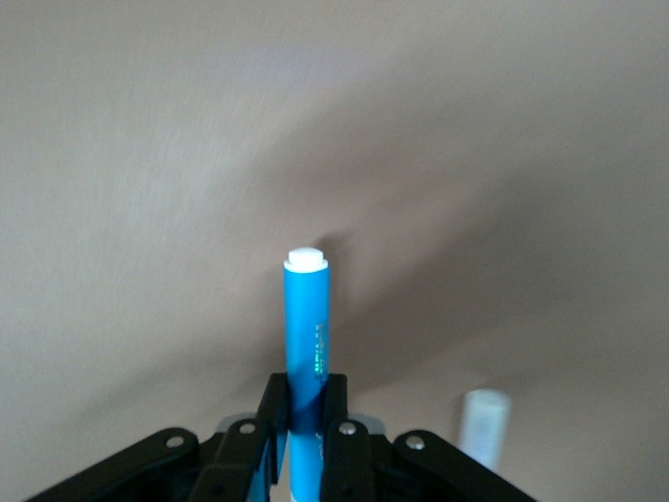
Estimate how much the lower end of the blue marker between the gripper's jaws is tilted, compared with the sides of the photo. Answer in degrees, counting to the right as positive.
-1
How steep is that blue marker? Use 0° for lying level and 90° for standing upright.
4°.
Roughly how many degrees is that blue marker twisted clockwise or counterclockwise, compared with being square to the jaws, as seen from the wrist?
Clockwise by 2°.
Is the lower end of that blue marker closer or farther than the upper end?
Farther.
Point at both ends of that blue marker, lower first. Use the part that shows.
305,501 and 308,248
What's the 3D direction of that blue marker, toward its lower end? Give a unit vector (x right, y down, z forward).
(-0.03, 0.96, 0.27)
